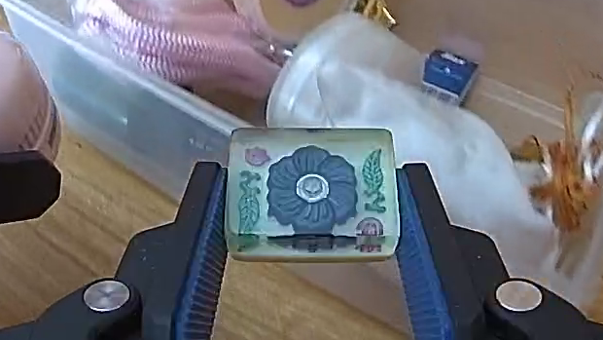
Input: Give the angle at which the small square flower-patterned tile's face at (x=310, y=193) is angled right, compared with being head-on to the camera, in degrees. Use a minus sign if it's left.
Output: -6
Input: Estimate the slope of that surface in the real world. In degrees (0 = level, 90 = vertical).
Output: 18°
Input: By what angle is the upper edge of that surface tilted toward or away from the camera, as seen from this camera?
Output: 21° away from the camera
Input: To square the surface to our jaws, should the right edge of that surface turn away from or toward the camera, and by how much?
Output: turn it 6° away from the camera
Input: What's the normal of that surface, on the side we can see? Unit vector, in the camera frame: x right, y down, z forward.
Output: (-0.10, -0.39, -0.92)
